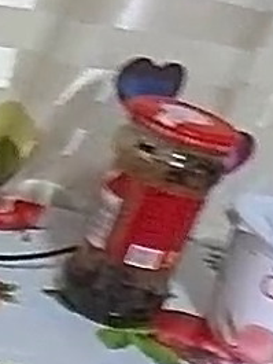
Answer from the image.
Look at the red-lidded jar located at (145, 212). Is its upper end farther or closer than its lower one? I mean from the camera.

Closer

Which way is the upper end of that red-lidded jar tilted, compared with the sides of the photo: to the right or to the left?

To the right

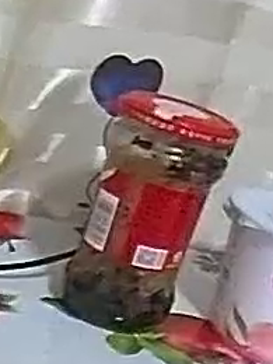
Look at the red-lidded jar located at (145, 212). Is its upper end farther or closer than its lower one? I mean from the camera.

Closer

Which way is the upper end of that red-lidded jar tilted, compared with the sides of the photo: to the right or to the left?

To the right

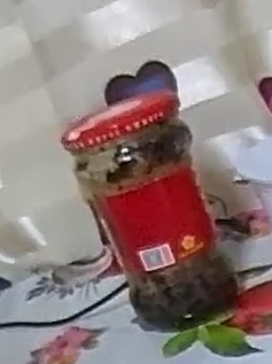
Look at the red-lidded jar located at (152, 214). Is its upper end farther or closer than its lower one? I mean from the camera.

Closer

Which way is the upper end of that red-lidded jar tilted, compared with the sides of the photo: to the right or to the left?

To the left

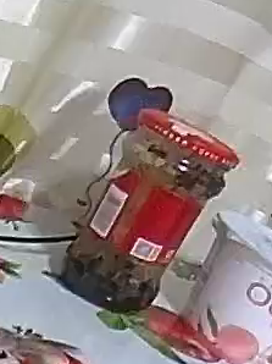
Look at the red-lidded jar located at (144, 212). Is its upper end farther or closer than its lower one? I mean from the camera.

Closer

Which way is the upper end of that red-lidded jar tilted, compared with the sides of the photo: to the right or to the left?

To the right

